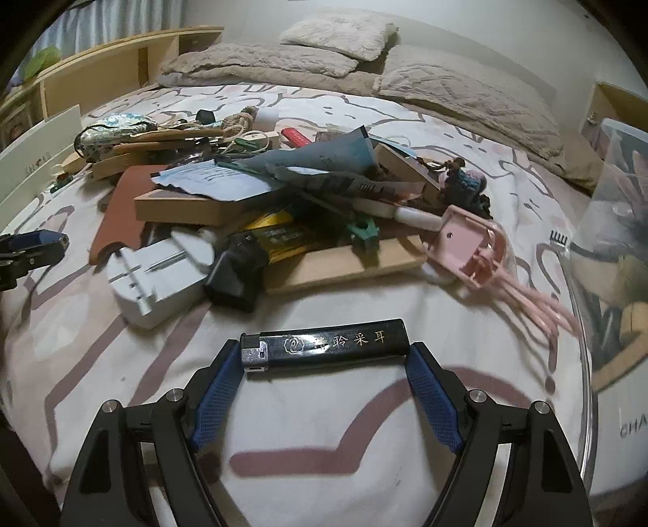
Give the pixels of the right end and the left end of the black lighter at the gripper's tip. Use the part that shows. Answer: <408, 334> and <240, 354>
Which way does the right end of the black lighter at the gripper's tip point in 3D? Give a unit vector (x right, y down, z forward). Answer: [0.99, -0.07, 0.15]
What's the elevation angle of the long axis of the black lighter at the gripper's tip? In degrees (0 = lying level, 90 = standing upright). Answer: 2°
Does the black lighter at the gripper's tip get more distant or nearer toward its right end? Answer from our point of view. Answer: more distant
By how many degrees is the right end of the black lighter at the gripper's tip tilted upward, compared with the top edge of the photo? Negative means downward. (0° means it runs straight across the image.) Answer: 7
